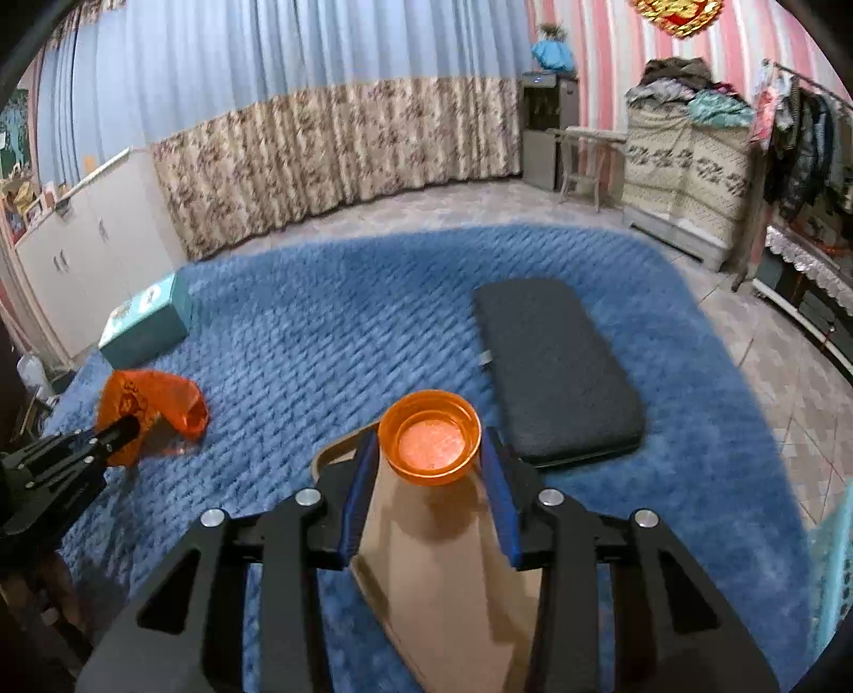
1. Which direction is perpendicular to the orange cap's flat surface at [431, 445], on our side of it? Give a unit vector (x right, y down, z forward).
[0.00, -0.58, -0.82]
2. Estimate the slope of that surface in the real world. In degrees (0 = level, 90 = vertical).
14 degrees
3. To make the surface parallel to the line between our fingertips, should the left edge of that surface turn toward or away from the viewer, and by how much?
0 degrees
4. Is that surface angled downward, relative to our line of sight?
No
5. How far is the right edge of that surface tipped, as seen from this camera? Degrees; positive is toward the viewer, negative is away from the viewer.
-1
